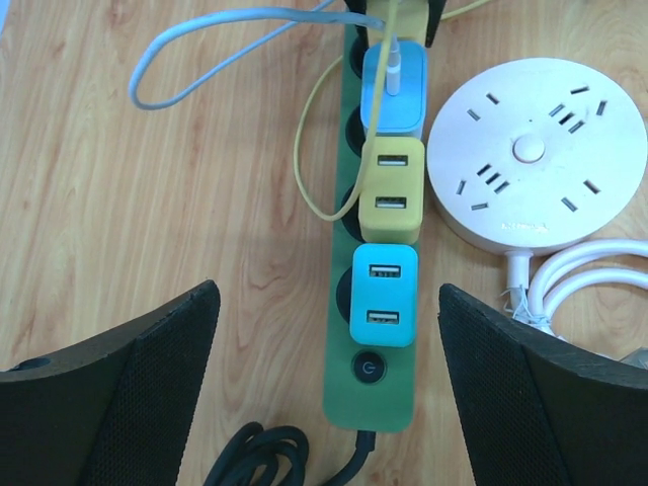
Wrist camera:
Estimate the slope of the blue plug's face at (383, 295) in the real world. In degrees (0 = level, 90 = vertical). 8 degrees
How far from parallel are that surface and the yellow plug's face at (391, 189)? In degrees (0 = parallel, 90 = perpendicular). 3 degrees
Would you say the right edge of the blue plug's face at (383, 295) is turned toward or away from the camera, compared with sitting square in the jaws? Toward
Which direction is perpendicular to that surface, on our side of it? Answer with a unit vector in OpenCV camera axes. x=-0.20, y=-0.13, z=-0.97
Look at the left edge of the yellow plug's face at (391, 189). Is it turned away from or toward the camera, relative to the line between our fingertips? Away
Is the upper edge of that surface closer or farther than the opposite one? Farther
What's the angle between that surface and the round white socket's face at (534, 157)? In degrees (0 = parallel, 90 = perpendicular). 6 degrees
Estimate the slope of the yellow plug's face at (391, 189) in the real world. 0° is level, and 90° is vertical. 6 degrees
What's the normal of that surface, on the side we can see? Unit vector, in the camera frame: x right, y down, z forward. x=-0.22, y=-0.17, z=-0.96
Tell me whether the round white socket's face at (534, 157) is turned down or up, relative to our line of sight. Up
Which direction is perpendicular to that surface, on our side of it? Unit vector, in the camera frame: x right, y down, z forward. x=-0.32, y=-0.19, z=-0.93
